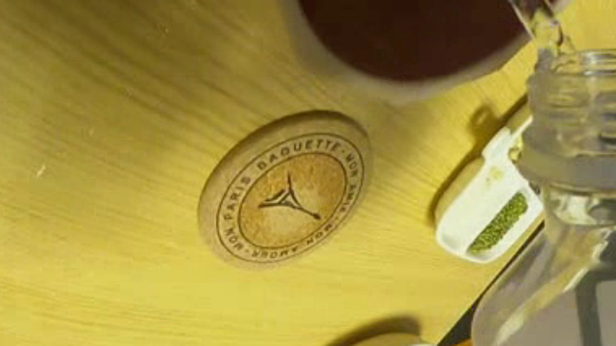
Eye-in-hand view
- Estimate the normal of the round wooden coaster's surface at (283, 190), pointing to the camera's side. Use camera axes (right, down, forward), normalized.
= [0.55, 0.55, -0.63]
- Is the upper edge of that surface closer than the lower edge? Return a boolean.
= true
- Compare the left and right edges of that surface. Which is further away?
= right
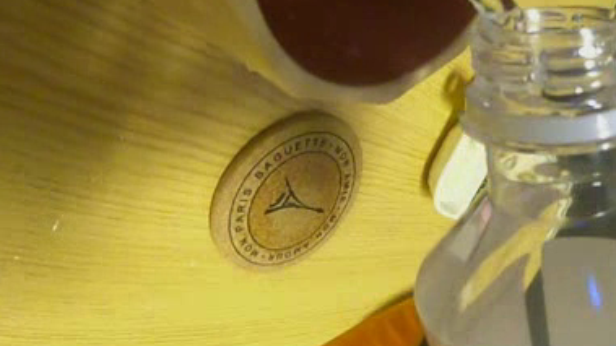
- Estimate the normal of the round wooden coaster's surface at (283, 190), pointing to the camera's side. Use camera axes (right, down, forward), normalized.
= [0.69, 0.43, -0.59]
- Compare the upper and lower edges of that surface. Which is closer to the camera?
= upper
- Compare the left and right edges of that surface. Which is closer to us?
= left
